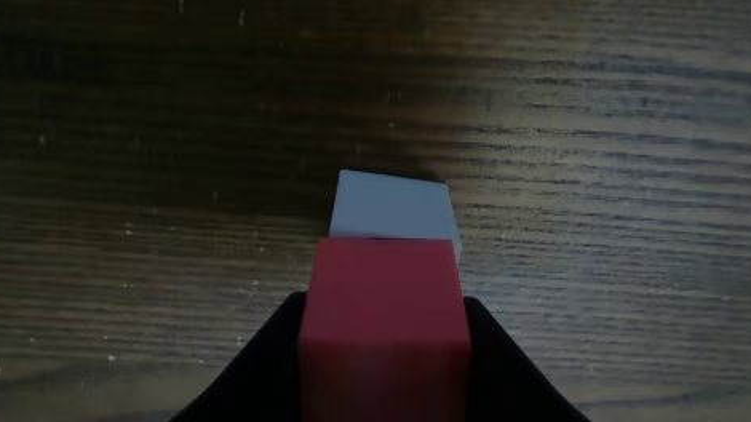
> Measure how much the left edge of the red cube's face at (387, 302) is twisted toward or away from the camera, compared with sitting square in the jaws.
toward the camera by 2°
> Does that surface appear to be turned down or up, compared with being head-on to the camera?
up
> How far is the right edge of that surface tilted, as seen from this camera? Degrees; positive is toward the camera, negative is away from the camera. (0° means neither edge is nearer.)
-2
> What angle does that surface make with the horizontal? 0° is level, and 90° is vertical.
86°
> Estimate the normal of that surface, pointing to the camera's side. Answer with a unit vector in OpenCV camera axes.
(0.01, -0.86, -0.52)
